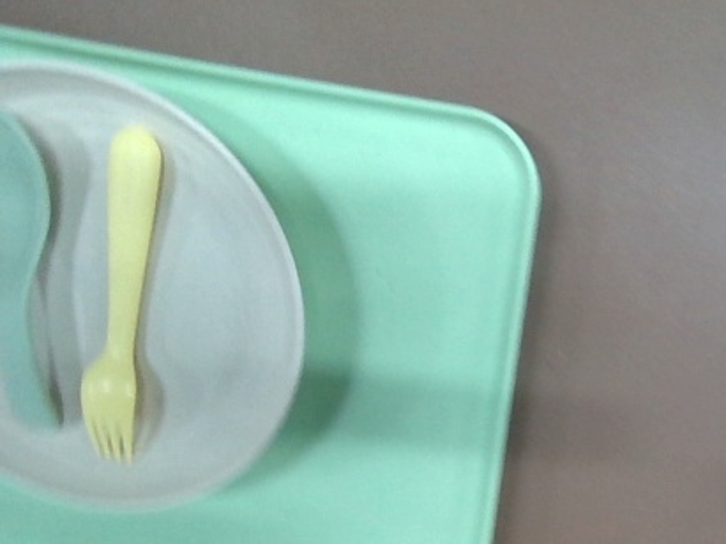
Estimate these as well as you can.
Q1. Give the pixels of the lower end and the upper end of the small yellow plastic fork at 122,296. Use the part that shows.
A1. 105,461 and 141,126

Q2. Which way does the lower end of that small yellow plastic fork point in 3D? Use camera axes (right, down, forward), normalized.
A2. x=-0.22, y=0.96, z=0.16

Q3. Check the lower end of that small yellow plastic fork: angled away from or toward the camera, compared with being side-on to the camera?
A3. away from the camera

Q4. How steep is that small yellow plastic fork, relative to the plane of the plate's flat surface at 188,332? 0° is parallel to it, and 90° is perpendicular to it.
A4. 0°

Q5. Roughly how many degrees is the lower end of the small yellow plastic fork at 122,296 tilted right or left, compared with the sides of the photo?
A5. left by 6°

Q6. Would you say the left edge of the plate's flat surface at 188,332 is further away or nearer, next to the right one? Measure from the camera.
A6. further away

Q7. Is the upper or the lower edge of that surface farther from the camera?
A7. the lower edge

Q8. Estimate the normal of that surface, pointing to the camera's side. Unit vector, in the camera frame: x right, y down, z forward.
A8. x=-0.28, y=0.10, z=-0.95

